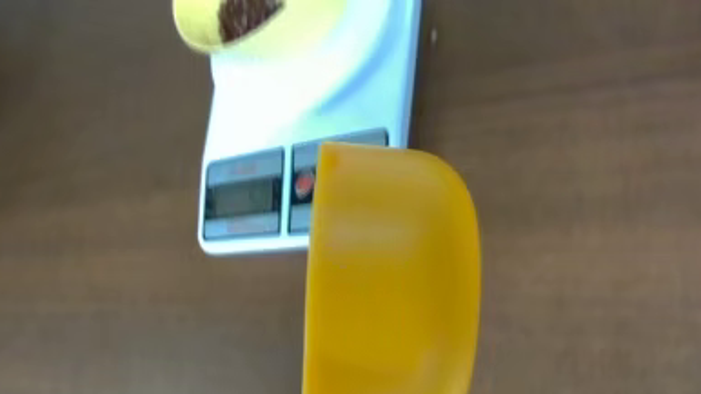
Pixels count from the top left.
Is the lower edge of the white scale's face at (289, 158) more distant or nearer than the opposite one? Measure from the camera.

nearer

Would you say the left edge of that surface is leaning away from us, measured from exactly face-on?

yep

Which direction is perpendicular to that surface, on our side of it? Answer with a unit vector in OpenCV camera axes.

[-0.51, -0.27, -0.82]

